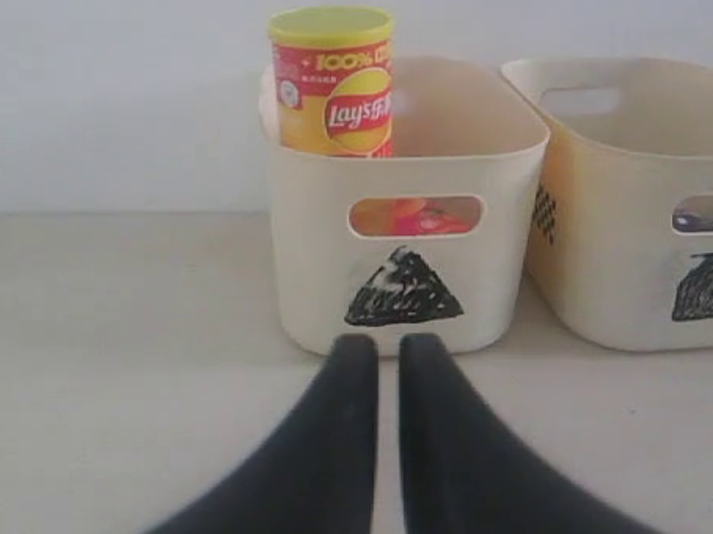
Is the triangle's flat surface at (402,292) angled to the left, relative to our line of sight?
no
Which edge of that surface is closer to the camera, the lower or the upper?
upper
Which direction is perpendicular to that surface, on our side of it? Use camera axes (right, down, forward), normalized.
[0.07, 0.56, -0.83]
